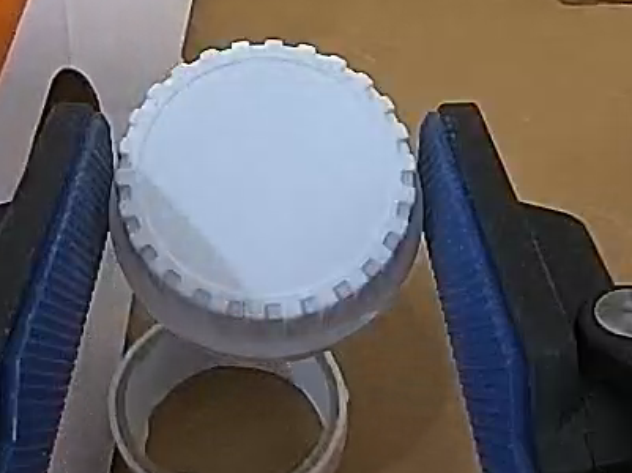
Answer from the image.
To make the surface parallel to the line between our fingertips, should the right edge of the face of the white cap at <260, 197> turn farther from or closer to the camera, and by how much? Turn it farther from the camera by 3°
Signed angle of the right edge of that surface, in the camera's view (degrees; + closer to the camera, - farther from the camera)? 3
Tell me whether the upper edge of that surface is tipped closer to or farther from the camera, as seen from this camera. Farther
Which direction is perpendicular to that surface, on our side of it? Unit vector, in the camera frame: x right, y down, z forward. x=0.01, y=-0.34, z=-0.94
